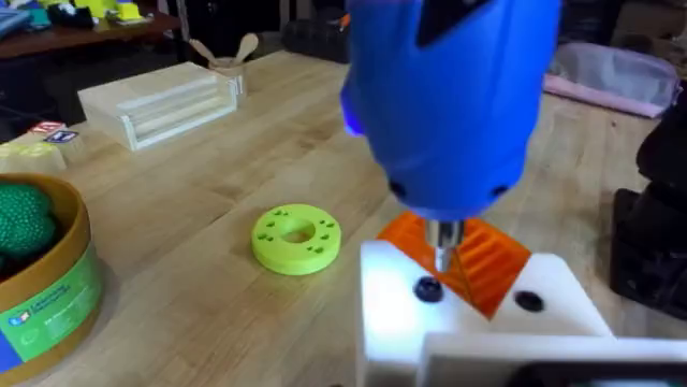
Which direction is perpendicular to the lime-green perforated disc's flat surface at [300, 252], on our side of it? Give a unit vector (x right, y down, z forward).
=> [0.03, -0.79, -0.61]
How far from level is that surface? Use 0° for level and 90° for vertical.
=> 3°
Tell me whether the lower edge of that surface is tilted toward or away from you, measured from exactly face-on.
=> toward
